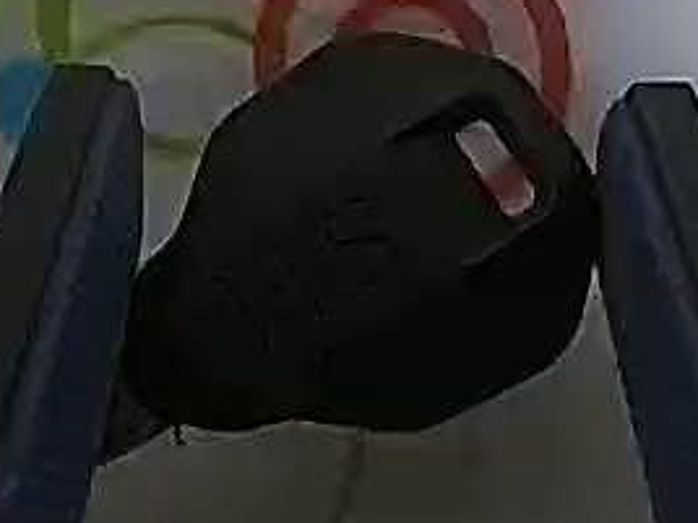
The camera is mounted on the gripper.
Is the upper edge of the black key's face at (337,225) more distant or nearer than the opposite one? more distant
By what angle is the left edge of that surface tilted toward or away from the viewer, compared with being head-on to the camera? 2° away
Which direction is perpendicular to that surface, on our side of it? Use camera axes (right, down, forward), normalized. x=-0.03, y=-0.31, z=-0.95
